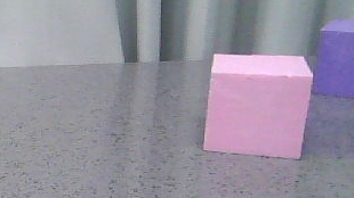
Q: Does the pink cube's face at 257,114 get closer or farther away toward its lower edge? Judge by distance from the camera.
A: Farther away
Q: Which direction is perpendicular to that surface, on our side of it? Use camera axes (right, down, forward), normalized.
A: x=-0.09, y=0.29, z=-0.95
